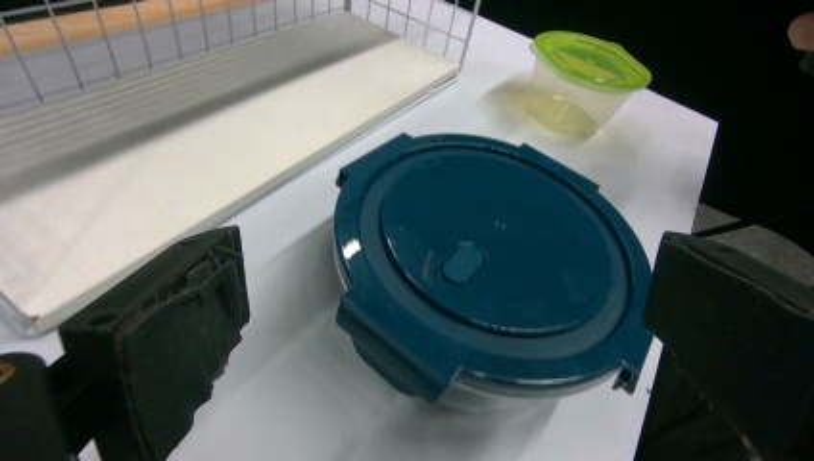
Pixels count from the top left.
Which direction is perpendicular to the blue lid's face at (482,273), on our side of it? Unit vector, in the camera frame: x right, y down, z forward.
(0.19, -0.66, -0.73)
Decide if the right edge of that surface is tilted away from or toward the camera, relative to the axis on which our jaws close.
Away.
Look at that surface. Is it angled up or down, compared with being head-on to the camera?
Up.
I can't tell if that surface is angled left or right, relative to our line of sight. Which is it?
Right.
